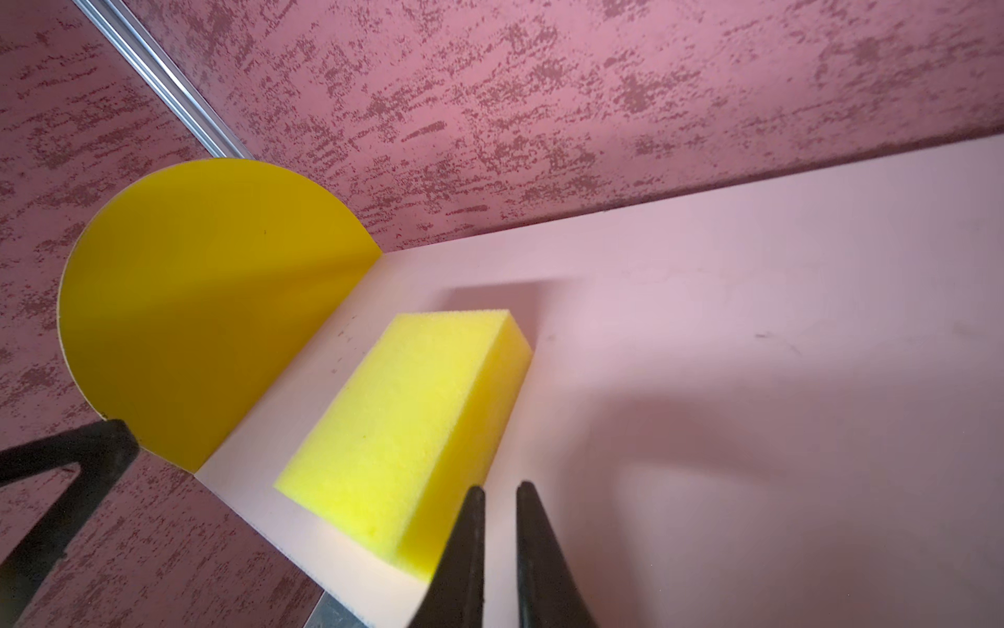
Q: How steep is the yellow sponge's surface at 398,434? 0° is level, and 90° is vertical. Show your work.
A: Normal (right, down, forward): [-0.43, -0.67, -0.61]
Up: [-0.44, -0.69, -0.58]
Result: 2°
